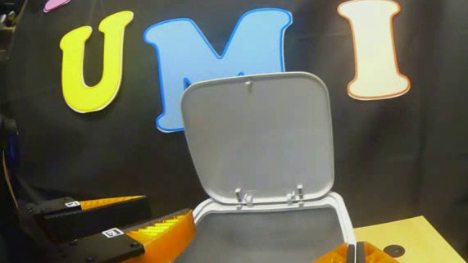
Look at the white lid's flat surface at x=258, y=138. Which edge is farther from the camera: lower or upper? the lower edge
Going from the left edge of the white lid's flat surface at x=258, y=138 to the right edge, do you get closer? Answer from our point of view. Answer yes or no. yes
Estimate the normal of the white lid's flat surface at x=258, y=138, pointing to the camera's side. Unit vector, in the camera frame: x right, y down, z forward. [-0.26, 0.37, -0.89]
